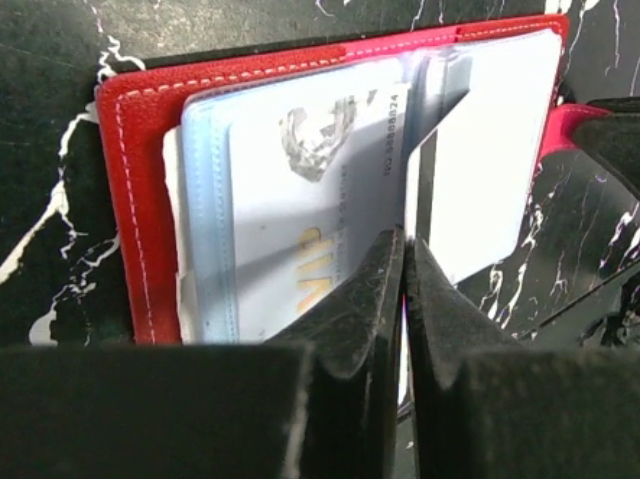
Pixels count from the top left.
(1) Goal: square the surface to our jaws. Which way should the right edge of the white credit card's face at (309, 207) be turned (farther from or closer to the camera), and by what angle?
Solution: Turn it closer to the camera by 43 degrees.
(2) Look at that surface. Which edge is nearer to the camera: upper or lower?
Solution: Upper.
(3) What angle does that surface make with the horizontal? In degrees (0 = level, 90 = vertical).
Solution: 1 degree.
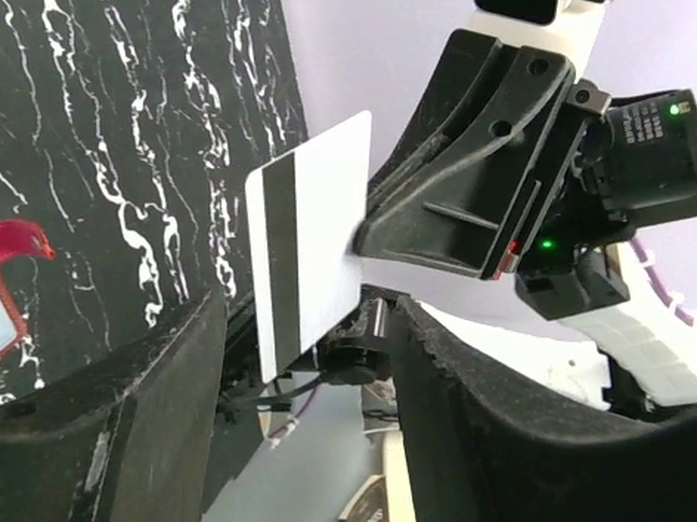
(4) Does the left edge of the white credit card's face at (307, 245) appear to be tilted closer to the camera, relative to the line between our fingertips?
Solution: Yes.
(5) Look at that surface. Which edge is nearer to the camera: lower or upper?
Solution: Upper.
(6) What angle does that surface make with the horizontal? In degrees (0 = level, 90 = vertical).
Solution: 29 degrees.
